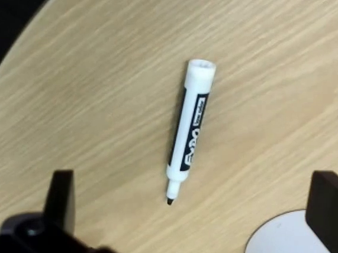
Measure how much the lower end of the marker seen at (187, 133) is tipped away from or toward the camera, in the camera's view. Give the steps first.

Ends: lower (171, 204); upper (203, 59)
Axis, upper to lower (right, down, forward): x=-0.17, y=0.87, z=0.47
Result: 29 deg away

